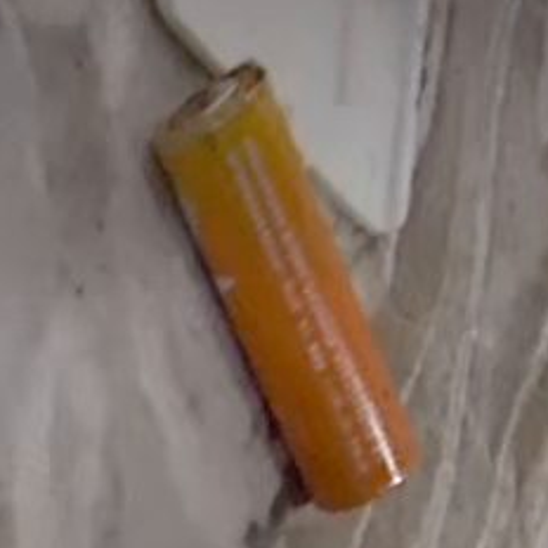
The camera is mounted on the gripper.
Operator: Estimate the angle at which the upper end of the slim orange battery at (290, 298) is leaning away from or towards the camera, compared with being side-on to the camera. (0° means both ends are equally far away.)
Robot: Towards the camera by 18 degrees.
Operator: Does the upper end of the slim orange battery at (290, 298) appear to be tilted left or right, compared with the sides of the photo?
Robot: Left.
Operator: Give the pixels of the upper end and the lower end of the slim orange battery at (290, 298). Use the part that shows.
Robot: (205, 87) and (371, 502)
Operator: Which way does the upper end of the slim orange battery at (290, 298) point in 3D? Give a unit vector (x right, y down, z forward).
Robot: (-0.43, -0.85, -0.30)
